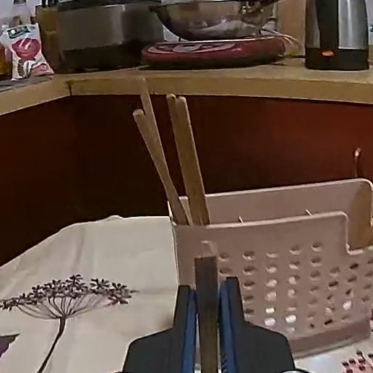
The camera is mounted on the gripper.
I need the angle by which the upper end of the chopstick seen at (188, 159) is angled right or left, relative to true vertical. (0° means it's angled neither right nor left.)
7° left.

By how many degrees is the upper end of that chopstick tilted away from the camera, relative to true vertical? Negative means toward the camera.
-12

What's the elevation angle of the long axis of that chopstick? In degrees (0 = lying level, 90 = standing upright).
76°.

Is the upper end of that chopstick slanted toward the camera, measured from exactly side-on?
Yes.

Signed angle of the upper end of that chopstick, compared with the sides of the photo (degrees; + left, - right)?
11

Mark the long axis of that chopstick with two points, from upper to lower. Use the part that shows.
(175, 93) and (202, 225)

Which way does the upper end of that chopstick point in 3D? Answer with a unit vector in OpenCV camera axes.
[-0.18, -0.83, -0.53]

